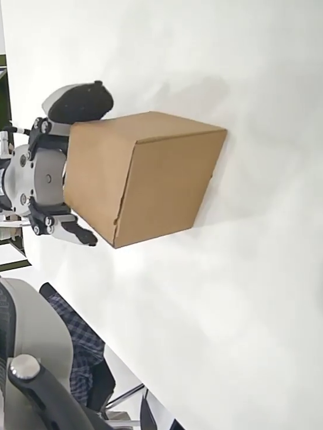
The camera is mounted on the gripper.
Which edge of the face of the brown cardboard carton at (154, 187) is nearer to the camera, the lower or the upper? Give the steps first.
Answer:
Normal (right, down, forward): x=0.67, y=0.39, z=-0.63
Result: Upper
